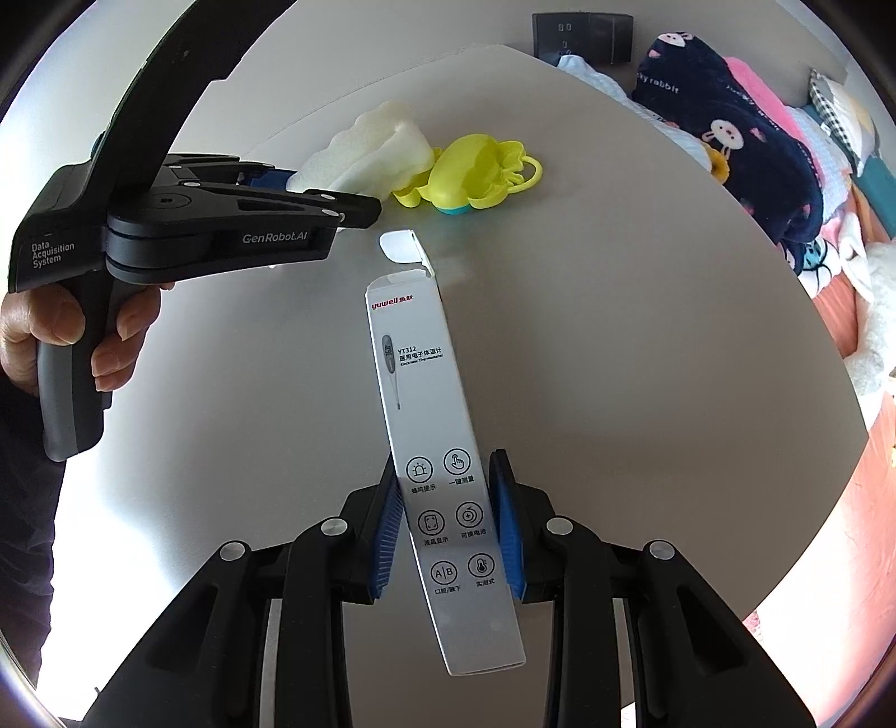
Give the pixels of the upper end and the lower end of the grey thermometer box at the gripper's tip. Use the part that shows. (x=398, y=271) and (x=487, y=673)
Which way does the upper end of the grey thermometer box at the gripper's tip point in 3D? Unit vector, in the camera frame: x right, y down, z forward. x=-0.22, y=-0.92, z=0.33
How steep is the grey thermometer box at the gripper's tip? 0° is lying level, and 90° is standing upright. 1 deg
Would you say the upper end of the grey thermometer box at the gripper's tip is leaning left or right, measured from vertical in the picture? Left
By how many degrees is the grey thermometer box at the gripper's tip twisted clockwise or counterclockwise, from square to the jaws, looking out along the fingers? Counterclockwise by 15 deg
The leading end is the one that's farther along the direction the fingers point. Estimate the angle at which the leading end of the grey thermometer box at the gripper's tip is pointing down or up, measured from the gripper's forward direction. Up by 57 deg
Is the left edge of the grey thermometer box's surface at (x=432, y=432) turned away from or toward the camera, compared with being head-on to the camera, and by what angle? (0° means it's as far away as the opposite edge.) Away by 5 deg
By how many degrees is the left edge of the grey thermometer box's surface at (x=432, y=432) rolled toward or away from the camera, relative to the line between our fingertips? Away by 3 deg
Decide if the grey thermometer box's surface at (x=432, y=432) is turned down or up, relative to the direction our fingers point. Up
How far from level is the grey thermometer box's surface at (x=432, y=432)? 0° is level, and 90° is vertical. 7 deg
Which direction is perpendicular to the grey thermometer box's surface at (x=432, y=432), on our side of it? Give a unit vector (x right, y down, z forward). x=-0.04, y=-0.31, z=-0.95
